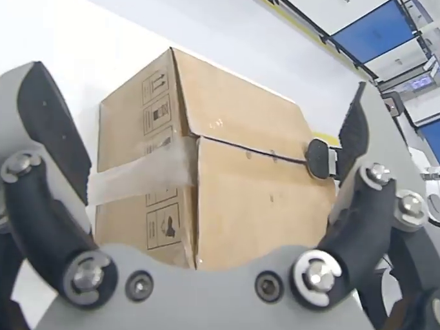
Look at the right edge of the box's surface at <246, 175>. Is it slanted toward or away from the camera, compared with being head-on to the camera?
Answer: away
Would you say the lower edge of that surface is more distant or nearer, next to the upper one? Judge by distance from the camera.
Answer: nearer
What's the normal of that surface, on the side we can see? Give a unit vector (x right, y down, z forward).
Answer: x=0.74, y=-0.27, z=-0.61
